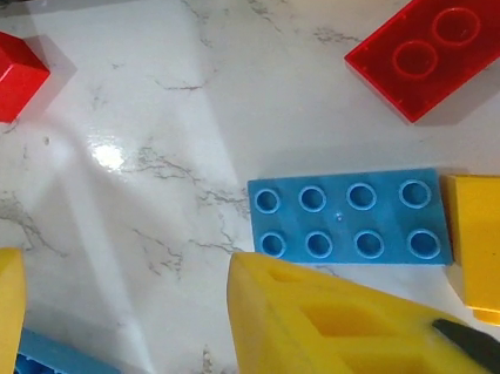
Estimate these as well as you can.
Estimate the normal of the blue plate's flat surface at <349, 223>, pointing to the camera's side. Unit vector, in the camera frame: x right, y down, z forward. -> (-0.20, 0.03, -0.98)
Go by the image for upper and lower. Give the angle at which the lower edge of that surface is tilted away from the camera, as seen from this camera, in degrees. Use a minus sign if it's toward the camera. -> 6
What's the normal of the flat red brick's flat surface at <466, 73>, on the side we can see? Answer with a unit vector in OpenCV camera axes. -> (-0.22, 0.06, -0.97)
